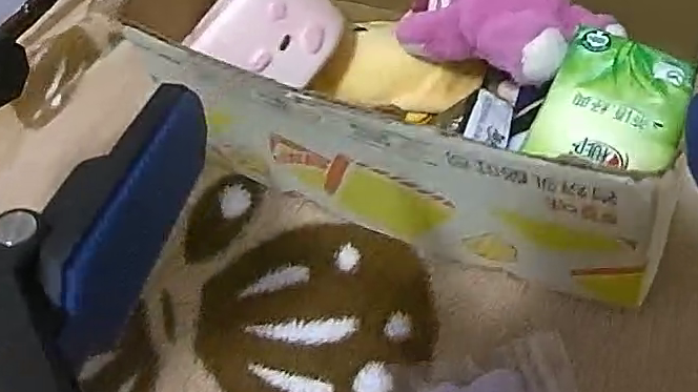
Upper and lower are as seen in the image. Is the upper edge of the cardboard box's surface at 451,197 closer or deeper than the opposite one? closer
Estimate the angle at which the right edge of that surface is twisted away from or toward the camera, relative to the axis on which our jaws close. toward by 24°
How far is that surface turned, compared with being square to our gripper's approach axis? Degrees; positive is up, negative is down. -25
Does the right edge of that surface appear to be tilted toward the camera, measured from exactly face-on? yep
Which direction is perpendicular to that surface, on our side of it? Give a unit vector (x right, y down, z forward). (-0.49, 0.81, -0.33)
